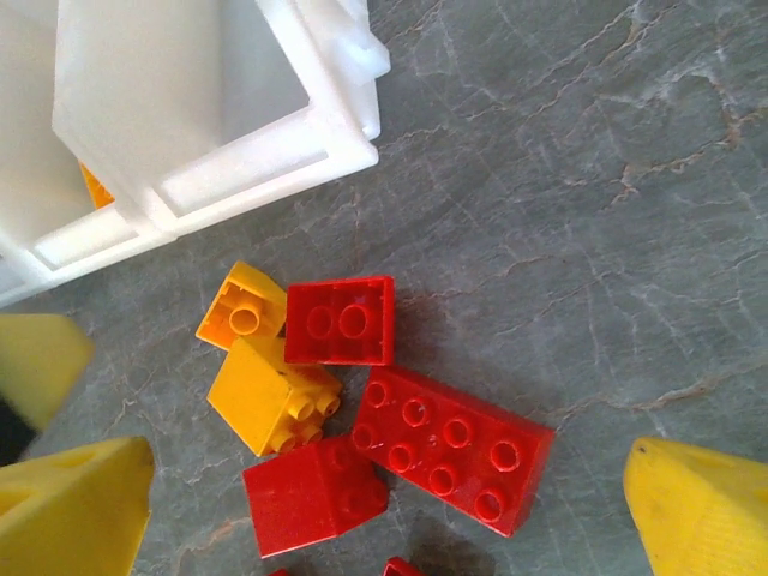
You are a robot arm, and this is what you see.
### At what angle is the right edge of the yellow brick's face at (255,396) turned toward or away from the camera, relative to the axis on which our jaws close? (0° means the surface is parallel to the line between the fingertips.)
31 degrees toward the camera

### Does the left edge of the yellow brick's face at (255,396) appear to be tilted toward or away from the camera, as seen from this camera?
Away from the camera

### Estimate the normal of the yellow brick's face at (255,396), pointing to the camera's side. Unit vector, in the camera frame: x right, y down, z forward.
[-0.52, -0.13, -0.84]

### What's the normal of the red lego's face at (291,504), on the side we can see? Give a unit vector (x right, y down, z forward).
[-0.52, -0.13, -0.85]

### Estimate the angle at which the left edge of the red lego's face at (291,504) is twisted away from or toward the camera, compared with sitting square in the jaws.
30 degrees away from the camera

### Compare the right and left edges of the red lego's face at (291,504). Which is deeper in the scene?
The left edge

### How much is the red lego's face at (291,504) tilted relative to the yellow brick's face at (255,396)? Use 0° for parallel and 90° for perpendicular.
0 degrees

